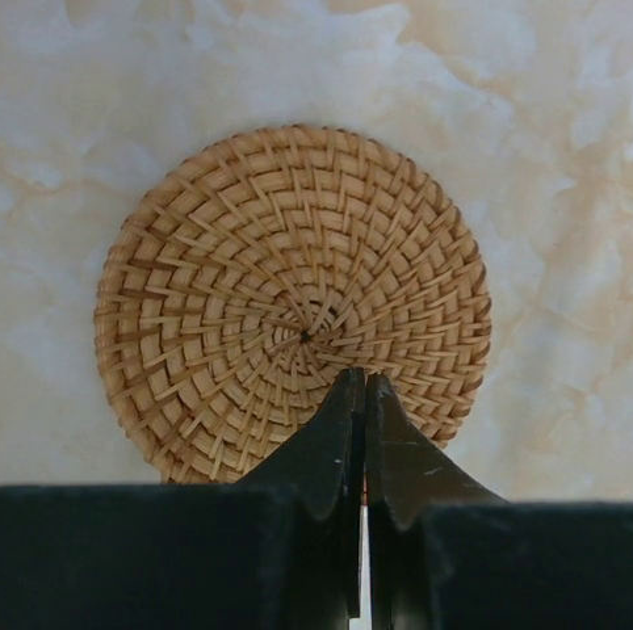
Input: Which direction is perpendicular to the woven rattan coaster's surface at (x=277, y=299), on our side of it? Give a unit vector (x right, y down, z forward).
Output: x=0.22, y=0.13, z=-0.97
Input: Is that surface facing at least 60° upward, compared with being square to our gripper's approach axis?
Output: no
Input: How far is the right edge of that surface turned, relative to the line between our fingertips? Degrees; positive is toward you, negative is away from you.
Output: -17
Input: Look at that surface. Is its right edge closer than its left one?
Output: no
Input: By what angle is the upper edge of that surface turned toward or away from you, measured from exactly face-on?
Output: toward me by 6°
